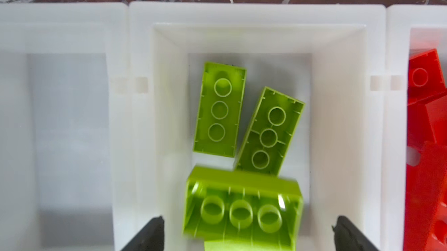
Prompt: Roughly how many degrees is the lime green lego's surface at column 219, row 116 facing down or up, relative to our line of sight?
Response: Down by 7 degrees

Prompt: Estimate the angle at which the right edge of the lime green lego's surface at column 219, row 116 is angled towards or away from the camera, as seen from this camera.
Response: Towards the camera by 7 degrees

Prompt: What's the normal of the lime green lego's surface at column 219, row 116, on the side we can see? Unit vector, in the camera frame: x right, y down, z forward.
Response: x=-0.10, y=0.15, z=-0.98

